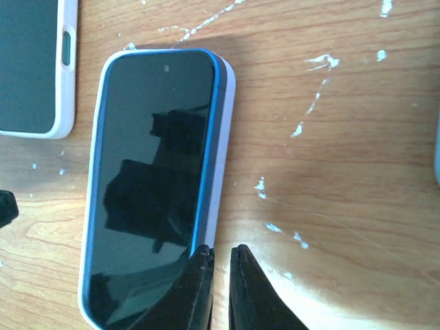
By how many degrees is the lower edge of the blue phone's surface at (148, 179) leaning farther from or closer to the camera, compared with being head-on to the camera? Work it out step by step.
Normal (right, down, forward): [-0.47, 0.02, -0.88]
Result: Farther from the camera by 5°.
